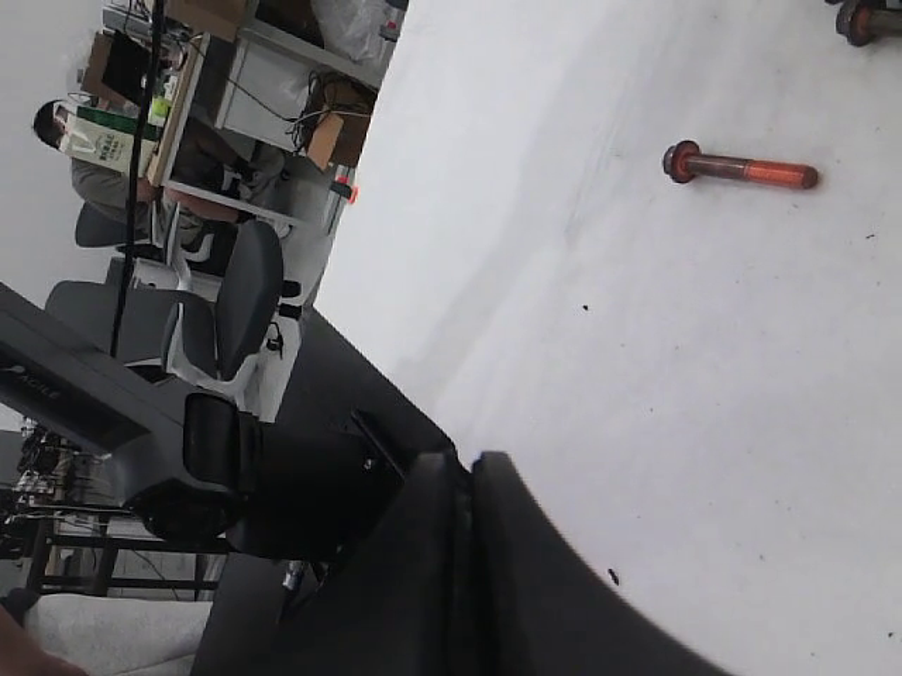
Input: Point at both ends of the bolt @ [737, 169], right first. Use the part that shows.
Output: [818, 179] and [663, 160]
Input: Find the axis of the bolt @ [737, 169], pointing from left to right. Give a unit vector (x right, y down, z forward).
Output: (0.46, 0.31, -0.83)
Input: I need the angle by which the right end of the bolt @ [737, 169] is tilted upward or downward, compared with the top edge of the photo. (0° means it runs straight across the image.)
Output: Downward by 7 degrees
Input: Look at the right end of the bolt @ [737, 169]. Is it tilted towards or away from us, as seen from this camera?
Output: Towards us
